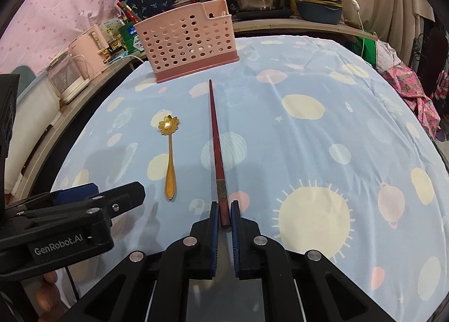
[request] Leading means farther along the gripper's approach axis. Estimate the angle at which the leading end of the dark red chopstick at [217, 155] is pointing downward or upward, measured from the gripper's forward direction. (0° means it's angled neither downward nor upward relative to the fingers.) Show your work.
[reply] Ends: upper [209, 79]; lower [226, 230]
Axis, lower to upper (right, down, forward): (-0.11, -0.76, 0.64)
Fingers: (0.01, -0.24, 0.97)
Result: upward by 36 degrees
